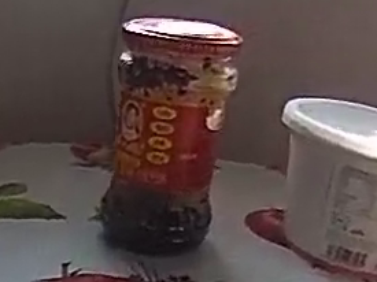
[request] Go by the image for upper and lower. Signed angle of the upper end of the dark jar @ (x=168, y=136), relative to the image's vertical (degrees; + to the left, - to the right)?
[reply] -8
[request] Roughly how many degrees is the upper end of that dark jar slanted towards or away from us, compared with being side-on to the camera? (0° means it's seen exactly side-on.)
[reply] 17 degrees towards us
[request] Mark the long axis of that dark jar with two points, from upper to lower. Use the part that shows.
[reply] (x=184, y=19) and (x=152, y=254)
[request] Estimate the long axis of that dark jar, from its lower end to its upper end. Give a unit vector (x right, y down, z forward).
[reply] x=0.14, y=-0.95, z=-0.28
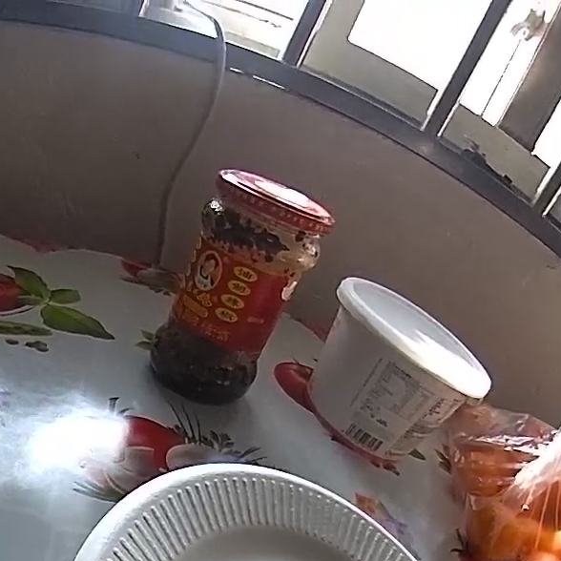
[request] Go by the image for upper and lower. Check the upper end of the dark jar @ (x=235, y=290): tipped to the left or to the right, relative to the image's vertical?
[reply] To the right
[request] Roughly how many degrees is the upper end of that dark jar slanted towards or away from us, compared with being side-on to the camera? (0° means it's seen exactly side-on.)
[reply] 21 degrees towards us
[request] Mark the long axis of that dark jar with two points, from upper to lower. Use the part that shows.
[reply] (x=280, y=183) and (x=190, y=399)
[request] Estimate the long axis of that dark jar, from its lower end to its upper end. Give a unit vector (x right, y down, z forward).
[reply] x=0.40, y=-0.87, z=-0.29
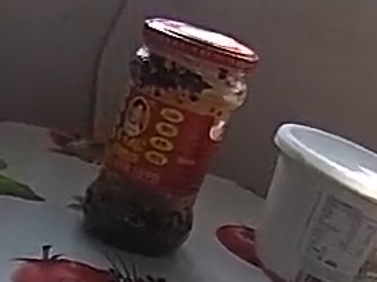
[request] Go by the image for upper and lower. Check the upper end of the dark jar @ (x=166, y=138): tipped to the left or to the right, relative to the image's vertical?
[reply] To the right
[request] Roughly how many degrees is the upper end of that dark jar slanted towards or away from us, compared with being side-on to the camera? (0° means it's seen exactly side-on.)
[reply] 16 degrees towards us
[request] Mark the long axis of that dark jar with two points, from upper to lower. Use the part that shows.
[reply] (x=205, y=28) and (x=127, y=250)
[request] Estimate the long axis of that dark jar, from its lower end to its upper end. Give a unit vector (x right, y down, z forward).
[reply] x=0.32, y=-0.91, z=-0.26
